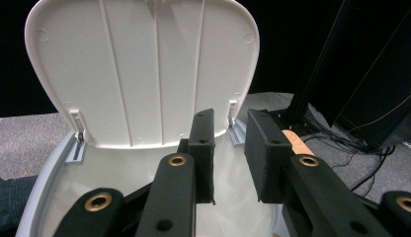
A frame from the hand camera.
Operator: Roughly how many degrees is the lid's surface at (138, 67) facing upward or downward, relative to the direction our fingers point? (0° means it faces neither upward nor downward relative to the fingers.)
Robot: 25° downward
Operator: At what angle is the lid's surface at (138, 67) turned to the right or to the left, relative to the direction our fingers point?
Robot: 15° to the right
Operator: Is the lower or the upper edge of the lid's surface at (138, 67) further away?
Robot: The lower edge
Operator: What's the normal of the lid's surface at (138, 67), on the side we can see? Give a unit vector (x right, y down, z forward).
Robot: (0.22, 0.67, -0.71)
